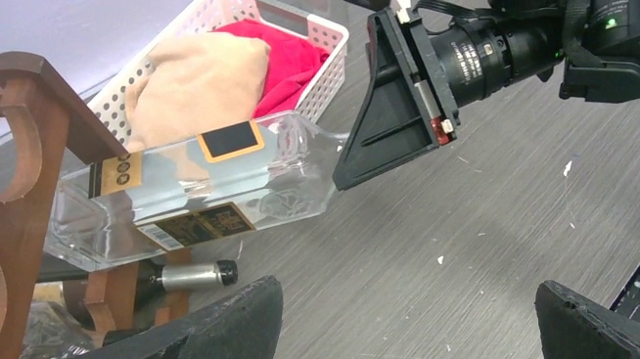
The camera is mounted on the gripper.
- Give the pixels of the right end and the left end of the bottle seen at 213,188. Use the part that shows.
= 349,147 and 40,240
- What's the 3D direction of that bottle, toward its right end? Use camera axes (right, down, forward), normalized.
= [0.94, -0.30, -0.15]
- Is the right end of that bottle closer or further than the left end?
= closer
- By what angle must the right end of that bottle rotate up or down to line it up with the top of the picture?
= turn it down by 17 deg
